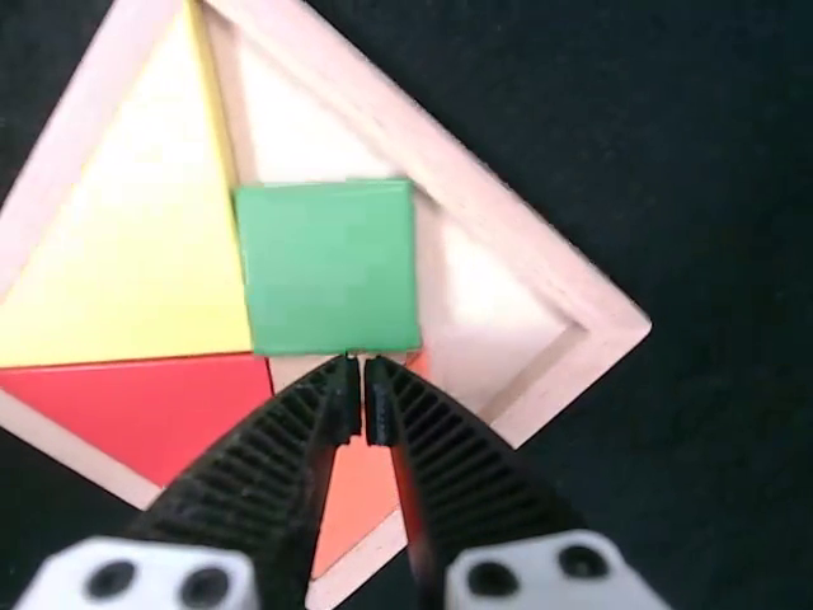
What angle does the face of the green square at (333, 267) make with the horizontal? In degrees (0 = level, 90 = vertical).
1 degree
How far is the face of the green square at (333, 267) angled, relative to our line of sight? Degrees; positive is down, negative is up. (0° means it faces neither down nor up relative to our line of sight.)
20
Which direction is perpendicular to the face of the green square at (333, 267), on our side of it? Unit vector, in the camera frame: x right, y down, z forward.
[-0.02, 0.40, -0.92]
